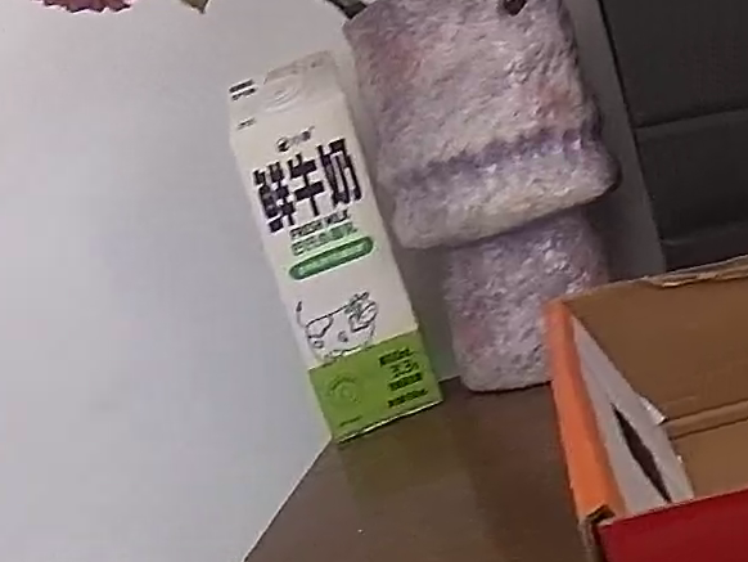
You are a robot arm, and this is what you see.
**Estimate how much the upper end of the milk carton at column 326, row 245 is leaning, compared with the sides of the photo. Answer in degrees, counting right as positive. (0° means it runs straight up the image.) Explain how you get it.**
Ends: upper column 277, row 66; lower column 383, row 424
Result: -17

